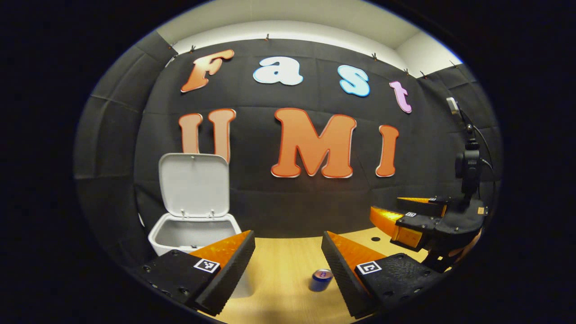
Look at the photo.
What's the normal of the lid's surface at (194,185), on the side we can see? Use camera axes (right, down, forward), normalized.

[0.51, 0.06, -0.86]

